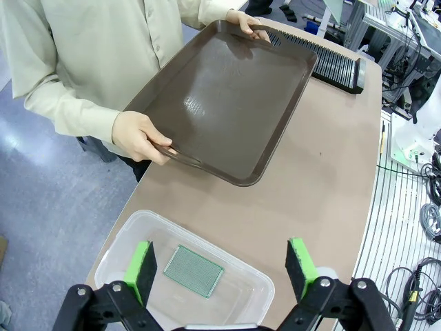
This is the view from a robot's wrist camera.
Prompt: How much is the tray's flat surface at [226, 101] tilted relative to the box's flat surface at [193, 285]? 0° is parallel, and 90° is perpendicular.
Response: 5°

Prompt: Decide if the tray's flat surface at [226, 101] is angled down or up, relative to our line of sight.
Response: Up

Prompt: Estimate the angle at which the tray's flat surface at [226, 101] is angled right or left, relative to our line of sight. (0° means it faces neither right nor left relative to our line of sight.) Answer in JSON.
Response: {"direction": "left", "degrees": 4}

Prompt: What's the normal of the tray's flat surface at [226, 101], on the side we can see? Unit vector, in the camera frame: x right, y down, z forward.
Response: (-0.07, -0.40, -0.91)

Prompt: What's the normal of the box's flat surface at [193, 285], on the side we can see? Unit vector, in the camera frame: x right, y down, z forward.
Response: (0.01, -0.41, -0.91)

